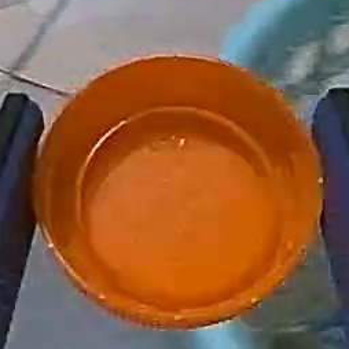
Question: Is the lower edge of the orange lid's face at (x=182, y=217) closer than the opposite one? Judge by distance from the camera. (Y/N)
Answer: Y

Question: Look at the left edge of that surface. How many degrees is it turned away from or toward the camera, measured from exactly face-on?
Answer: toward by 2 degrees

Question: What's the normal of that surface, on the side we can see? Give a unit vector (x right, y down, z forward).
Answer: [0.03, -0.23, -0.97]

